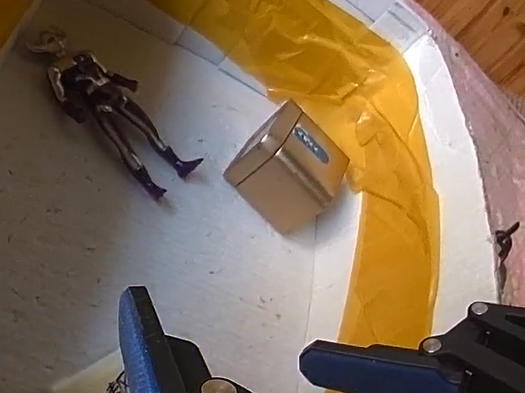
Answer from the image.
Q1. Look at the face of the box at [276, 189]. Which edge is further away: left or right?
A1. left

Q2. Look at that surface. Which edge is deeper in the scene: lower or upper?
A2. lower

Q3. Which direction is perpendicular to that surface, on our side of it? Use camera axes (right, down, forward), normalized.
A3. (-0.35, 0.62, -0.70)

